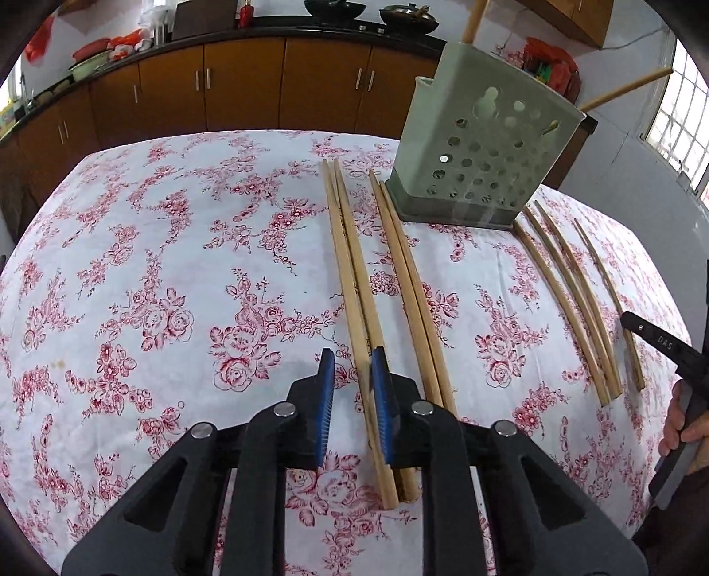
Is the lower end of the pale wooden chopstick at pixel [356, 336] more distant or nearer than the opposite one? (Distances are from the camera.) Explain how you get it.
Ends: lower [389, 509]; upper [325, 159]
Axis, upper to lower (right, down, forward): x=0.16, y=0.81, z=-0.56
Result: nearer
